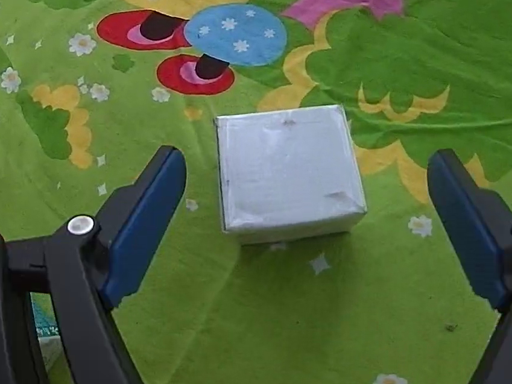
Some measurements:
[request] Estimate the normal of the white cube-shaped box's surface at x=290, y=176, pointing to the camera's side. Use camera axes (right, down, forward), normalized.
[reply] (-0.05, -0.20, -0.98)
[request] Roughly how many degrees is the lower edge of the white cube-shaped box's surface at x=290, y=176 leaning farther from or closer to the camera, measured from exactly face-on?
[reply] Closer to the camera by 14°.
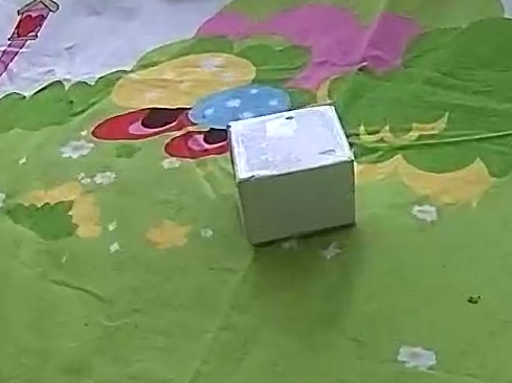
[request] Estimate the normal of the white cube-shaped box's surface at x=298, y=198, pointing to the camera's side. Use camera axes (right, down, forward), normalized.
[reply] (0.10, 0.61, -0.79)
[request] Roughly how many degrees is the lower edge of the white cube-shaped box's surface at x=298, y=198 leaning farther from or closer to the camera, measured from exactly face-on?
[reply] Farther from the camera by 39°.
